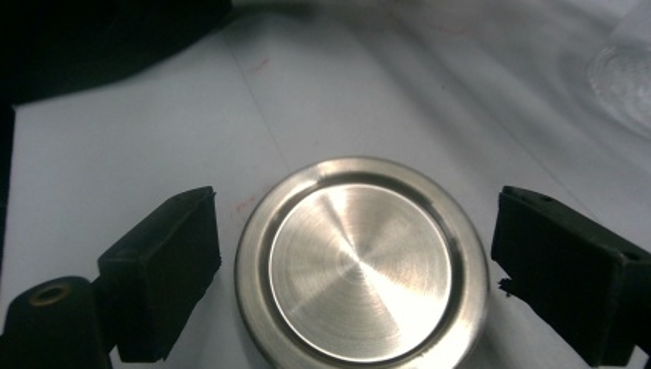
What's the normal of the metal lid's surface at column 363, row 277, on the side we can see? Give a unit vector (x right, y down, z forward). (-0.04, -0.48, -0.87)
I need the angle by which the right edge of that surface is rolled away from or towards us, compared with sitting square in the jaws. 3° towards
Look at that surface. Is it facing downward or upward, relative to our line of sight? up
